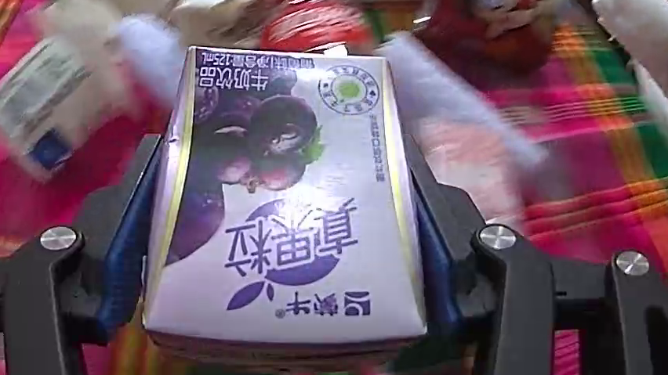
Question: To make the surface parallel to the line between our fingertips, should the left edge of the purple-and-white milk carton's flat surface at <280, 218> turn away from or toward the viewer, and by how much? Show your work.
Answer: Normal (right, down, forward): x=0.10, y=-0.42, z=-0.90
Line between the fingertips: x=0.99, y=-0.02, z=0.12
Result: 0 degrees

